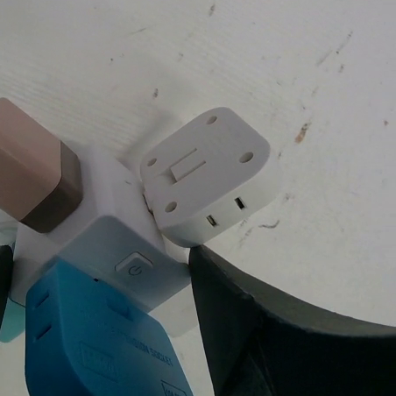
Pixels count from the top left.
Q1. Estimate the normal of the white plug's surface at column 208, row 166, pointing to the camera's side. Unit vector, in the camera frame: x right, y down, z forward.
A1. x=-0.47, y=-0.59, z=-0.66

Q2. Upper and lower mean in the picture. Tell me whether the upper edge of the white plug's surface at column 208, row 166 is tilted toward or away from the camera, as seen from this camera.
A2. away

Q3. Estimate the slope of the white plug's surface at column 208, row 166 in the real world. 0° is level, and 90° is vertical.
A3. 72 degrees

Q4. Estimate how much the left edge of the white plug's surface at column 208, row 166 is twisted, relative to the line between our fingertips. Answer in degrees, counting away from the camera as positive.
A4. 38

